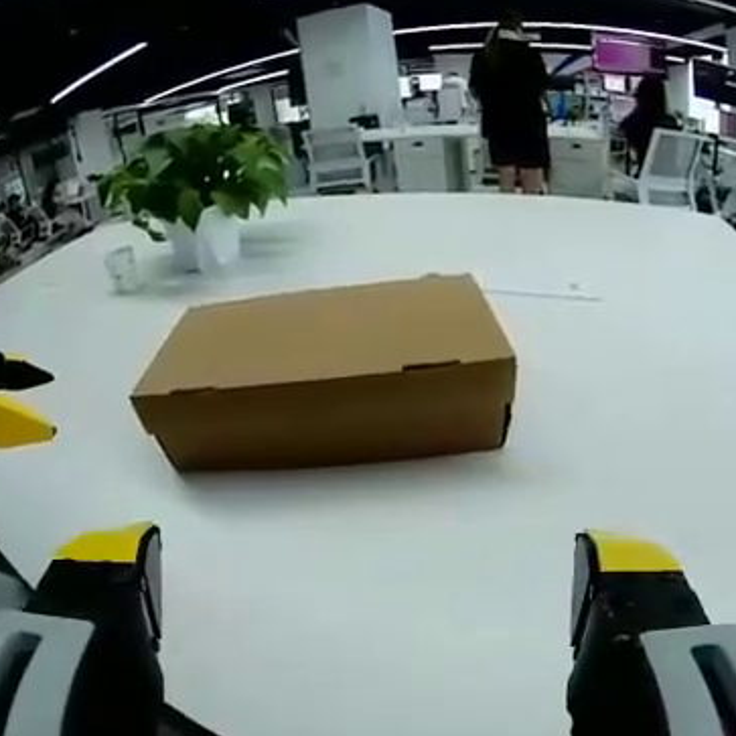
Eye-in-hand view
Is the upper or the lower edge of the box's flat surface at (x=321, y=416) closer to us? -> The upper edge.
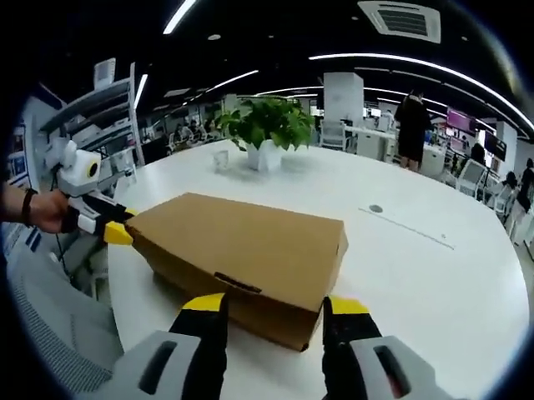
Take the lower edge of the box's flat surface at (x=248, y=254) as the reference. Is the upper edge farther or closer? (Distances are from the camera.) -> Farther.
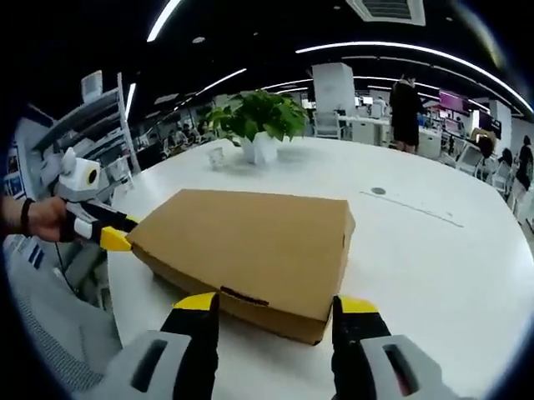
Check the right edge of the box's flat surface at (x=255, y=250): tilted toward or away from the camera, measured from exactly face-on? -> Toward the camera.
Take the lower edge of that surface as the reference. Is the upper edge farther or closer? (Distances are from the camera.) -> Farther.
